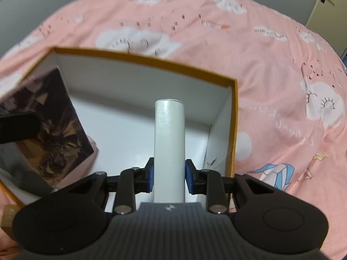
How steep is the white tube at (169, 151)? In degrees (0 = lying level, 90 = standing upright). 13 degrees.
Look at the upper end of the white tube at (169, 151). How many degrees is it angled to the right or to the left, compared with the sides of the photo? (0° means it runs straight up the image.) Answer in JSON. {"direction": "left", "degrees": 1}
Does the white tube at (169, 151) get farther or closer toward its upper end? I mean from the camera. Farther.
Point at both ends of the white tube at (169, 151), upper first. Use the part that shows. (168, 99) and (171, 202)
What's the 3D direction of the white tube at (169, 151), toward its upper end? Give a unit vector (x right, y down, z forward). (-0.03, -0.96, 0.28)
